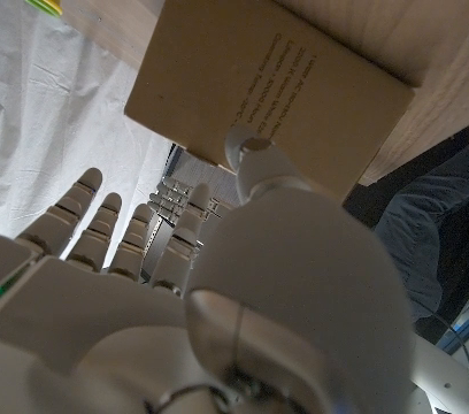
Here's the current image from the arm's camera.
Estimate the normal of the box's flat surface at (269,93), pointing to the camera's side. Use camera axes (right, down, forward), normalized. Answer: (0.21, 0.26, -0.94)
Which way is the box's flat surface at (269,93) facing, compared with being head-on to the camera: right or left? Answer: right
